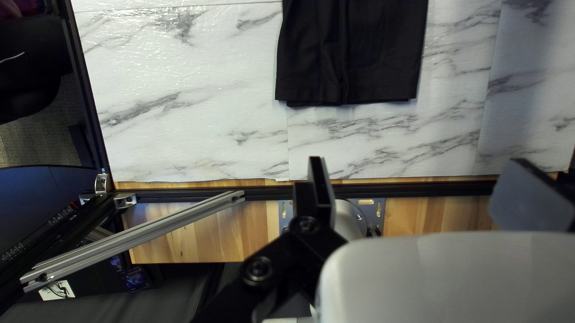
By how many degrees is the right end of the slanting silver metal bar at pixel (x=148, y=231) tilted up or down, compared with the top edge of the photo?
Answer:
22° up.
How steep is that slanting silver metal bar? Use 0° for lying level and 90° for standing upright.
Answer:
41°.
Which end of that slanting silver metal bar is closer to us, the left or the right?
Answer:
Left.
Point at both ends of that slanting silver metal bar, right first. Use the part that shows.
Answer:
(x=243, y=191) and (x=20, y=282)
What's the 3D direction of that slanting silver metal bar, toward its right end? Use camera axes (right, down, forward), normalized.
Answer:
x=0.76, y=-0.29, z=0.58
